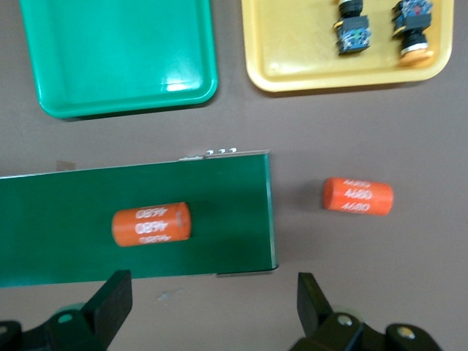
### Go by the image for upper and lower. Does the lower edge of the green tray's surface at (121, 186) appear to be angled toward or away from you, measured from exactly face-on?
Away

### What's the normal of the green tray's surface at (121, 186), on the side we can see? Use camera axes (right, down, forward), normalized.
(-0.02, 0.12, -0.99)

